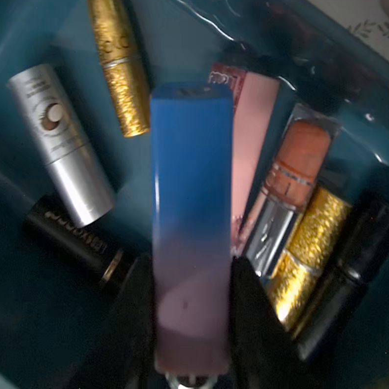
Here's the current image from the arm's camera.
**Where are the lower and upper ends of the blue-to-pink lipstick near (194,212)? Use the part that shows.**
(194,378) and (193,84)

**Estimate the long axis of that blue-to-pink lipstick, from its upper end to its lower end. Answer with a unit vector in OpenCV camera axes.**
[0.01, 0.93, 0.36]

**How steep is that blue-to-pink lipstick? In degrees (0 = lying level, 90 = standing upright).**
1°

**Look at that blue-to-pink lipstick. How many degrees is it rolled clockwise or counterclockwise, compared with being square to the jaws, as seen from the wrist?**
1° counterclockwise

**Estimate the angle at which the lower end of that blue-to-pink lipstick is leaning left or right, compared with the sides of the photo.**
0°

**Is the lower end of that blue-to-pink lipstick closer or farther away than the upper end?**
farther away

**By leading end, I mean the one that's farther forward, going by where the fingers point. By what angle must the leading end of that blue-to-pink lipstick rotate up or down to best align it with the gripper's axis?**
turn it 68° down

